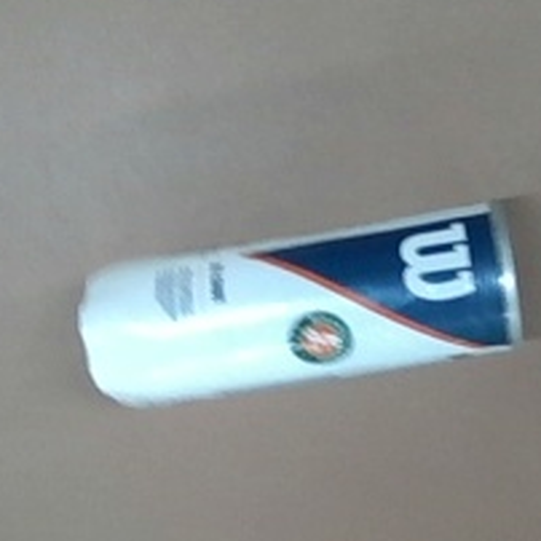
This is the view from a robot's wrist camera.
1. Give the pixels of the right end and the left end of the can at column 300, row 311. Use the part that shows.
column 515, row 272 and column 84, row 351
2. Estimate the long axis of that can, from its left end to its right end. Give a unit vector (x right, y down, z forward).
(0.97, -0.19, -0.17)
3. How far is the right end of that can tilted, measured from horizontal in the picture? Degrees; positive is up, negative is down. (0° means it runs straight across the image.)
10
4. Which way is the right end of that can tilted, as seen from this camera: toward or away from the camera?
Toward
